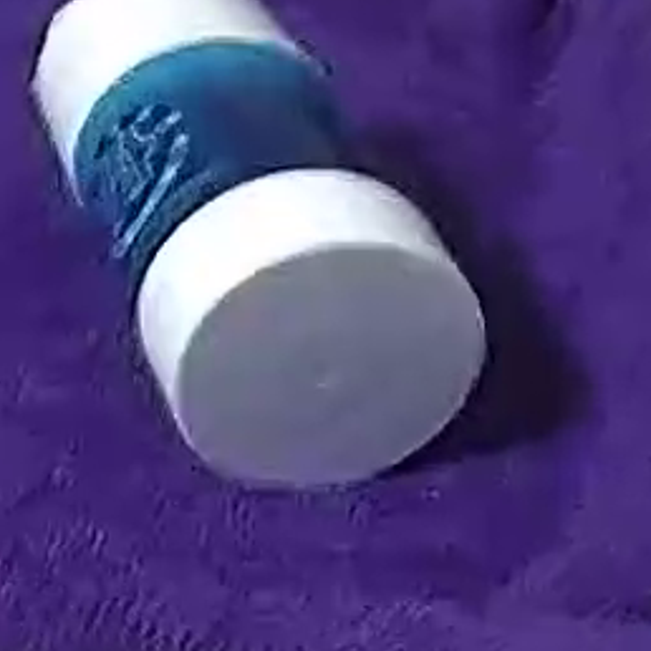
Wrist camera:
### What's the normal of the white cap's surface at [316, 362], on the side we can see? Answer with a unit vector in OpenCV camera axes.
[0.27, 0.56, -0.78]

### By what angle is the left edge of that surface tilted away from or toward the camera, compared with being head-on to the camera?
19 degrees toward.

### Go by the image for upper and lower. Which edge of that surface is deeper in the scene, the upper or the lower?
Lower.

